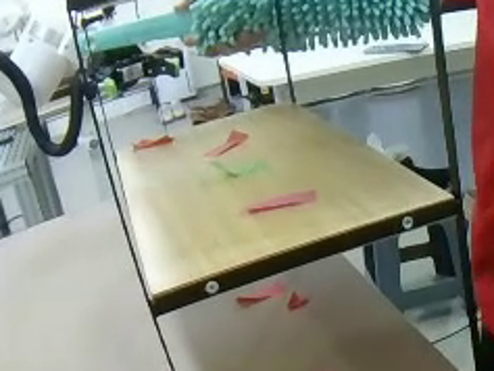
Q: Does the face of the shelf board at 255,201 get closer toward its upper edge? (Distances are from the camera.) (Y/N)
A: N
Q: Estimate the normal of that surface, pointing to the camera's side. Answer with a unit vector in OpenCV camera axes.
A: (-0.23, -0.93, -0.30)
